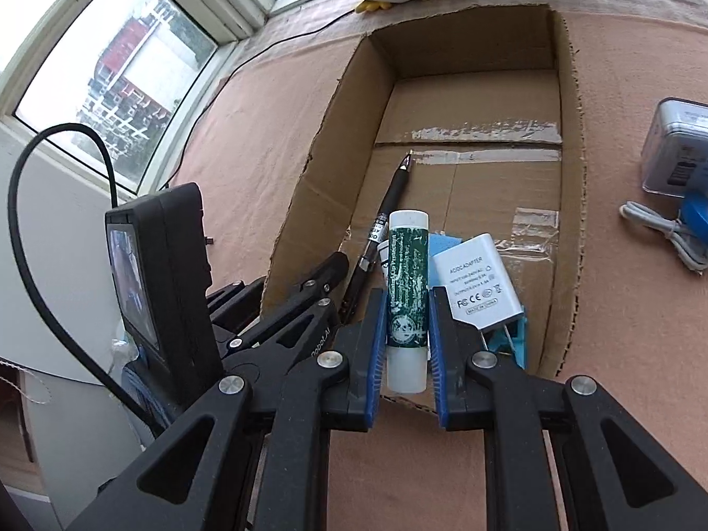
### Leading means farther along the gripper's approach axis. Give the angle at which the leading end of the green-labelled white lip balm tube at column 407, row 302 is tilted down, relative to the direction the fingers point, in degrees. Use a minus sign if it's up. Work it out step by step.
Ends: upper column 406, row 210; lower column 408, row 394
Axis, lower to upper (right, down, forward): x=0.01, y=-1.00, z=0.01
Fingers: x=0.15, y=-0.41, z=0.90
Result: -65

